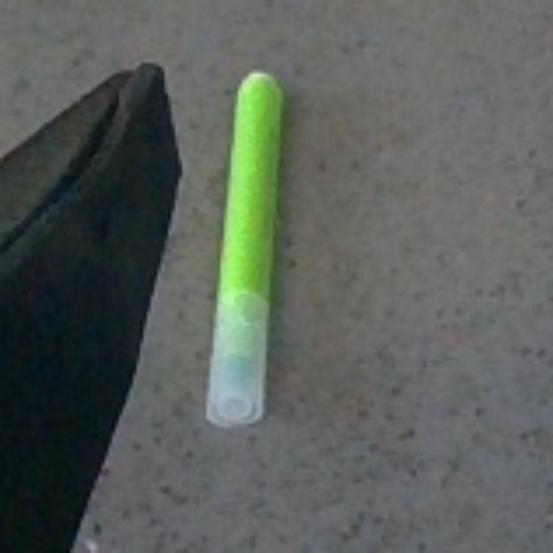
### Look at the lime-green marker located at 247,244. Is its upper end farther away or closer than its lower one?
farther away

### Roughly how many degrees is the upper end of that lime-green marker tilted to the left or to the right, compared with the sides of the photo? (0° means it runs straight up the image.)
5° to the right

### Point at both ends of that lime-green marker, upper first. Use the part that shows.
261,74 and 233,425

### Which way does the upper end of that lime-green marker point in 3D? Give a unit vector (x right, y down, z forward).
x=0.02, y=-0.77, z=0.64

